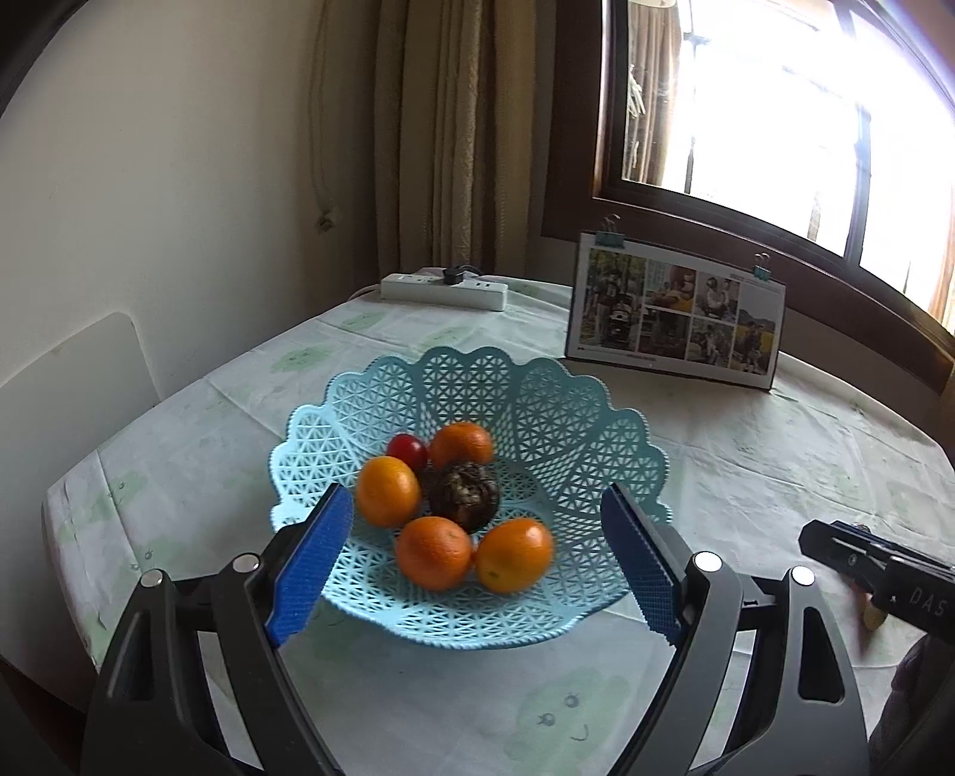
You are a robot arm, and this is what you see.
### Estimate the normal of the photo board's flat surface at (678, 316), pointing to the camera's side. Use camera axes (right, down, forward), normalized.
[-0.12, 0.24, -0.96]

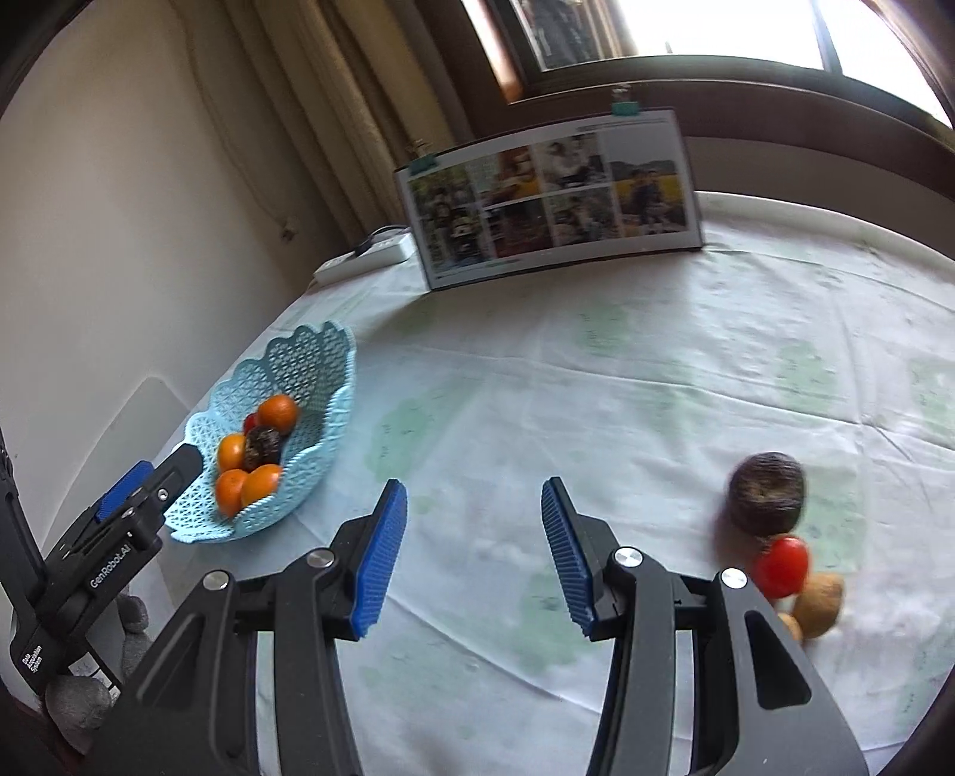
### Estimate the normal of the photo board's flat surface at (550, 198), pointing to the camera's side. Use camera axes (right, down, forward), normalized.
[-0.28, 0.47, -0.84]

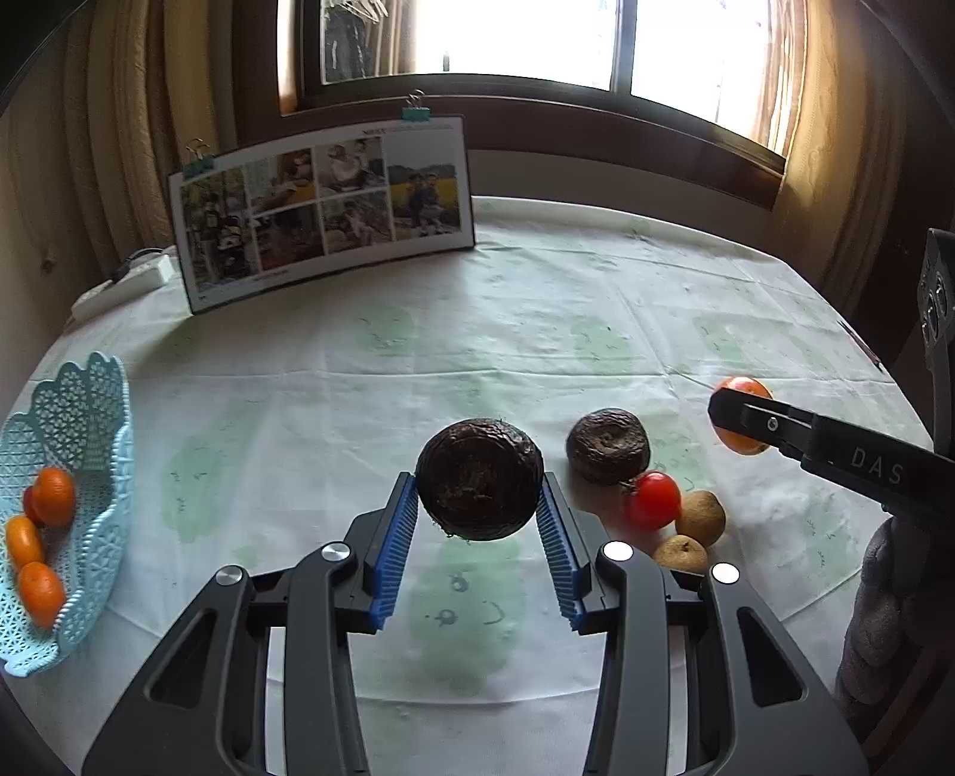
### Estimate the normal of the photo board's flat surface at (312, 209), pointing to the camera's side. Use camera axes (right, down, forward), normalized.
[0.39, 0.40, -0.83]

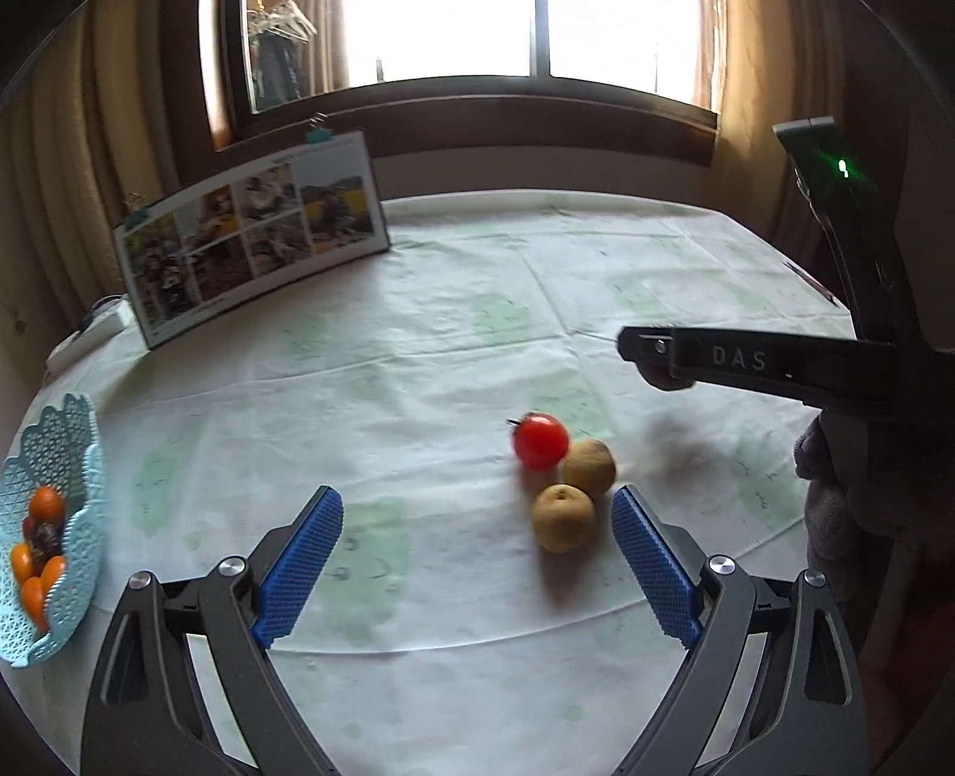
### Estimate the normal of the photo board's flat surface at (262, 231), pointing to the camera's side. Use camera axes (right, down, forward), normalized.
[0.48, 0.34, -0.81]

